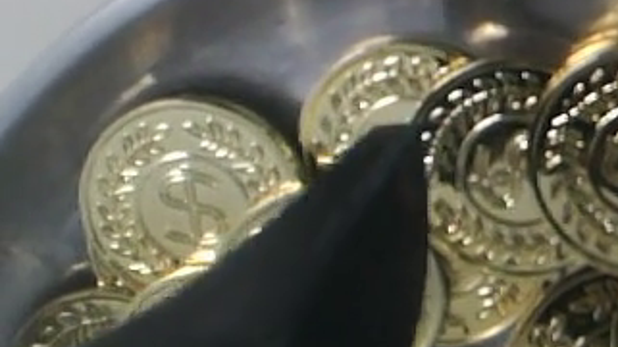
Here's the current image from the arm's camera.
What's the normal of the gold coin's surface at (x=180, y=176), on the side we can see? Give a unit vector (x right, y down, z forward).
[-0.27, 0.39, -0.88]

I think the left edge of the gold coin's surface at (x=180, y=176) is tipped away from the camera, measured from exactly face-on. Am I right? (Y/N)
Y

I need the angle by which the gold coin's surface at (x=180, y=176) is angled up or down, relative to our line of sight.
24° down

